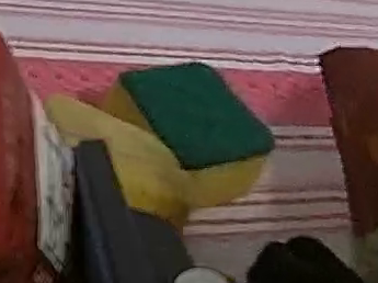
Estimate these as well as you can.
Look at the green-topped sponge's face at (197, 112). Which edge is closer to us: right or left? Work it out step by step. Normal (right, down, forward): (0.28, -0.72, -0.63)
Result: Left.
